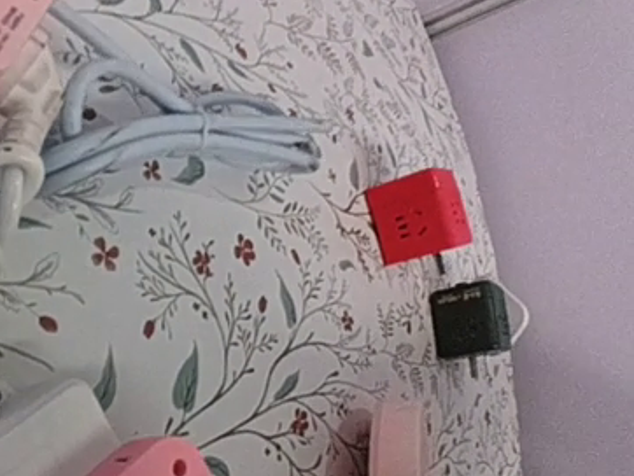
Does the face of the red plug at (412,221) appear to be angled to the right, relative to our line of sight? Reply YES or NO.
NO
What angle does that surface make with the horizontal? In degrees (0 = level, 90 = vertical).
90°
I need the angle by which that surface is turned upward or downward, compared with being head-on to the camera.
3° down
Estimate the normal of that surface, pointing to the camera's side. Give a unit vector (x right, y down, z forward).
(-0.48, 0.08, -0.87)
